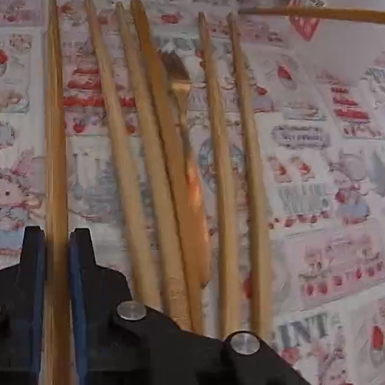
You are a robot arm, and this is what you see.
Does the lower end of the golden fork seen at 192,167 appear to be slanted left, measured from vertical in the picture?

no

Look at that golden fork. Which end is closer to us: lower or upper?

the lower end

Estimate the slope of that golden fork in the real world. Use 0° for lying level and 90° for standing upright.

2°

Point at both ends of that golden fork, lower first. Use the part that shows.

205,286 and 169,50

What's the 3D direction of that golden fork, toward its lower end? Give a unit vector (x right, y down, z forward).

x=0.13, y=0.90, z=-0.41

